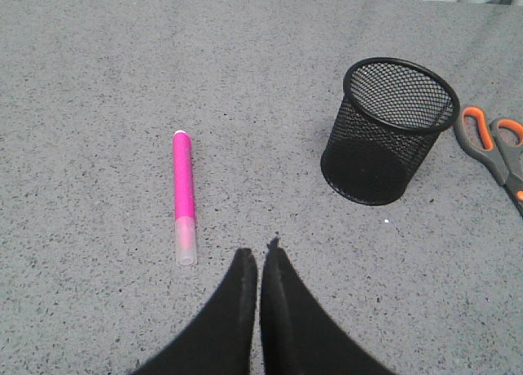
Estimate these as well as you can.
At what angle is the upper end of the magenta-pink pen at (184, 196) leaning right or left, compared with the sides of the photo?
left by 2°
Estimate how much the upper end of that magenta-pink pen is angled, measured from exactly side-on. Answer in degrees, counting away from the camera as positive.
36
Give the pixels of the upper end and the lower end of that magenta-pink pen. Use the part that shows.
(181, 130) and (185, 265)
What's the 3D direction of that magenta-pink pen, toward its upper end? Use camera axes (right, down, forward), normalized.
x=-0.15, y=-0.80, z=0.58
